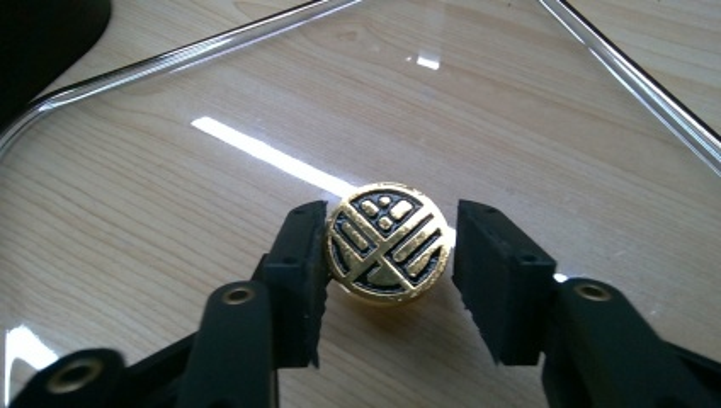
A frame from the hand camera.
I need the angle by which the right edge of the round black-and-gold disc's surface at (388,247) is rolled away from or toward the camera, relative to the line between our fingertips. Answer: toward by 5 degrees
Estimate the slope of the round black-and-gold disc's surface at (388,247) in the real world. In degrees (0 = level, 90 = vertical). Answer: 4 degrees
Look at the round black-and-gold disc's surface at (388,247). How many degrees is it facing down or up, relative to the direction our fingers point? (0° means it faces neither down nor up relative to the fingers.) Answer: up by 40 degrees
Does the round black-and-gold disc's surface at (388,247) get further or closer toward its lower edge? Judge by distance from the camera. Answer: closer
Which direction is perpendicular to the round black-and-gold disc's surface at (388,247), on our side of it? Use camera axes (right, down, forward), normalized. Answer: (-0.09, -0.38, -0.92)
